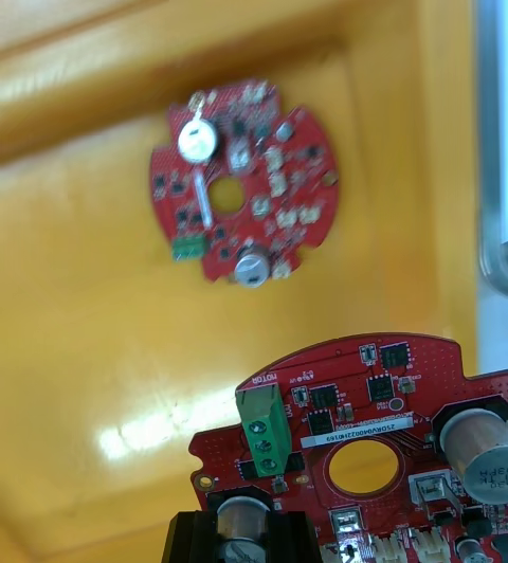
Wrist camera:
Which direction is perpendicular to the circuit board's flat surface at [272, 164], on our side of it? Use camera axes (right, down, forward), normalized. x=-0.02, y=0.36, z=-0.93
